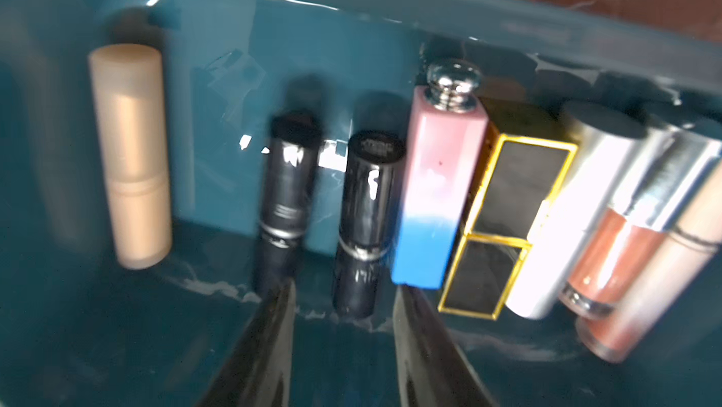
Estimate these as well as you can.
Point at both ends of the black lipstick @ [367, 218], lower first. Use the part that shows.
[348, 319] and [383, 130]
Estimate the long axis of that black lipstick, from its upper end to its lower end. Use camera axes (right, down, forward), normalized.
(-0.15, 0.77, 0.63)
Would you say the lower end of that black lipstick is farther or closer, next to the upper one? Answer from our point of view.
Farther.
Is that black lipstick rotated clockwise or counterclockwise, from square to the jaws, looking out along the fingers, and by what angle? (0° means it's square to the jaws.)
7° clockwise.
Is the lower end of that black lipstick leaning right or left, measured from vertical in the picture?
Left.
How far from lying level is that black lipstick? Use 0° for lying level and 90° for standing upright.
1°.
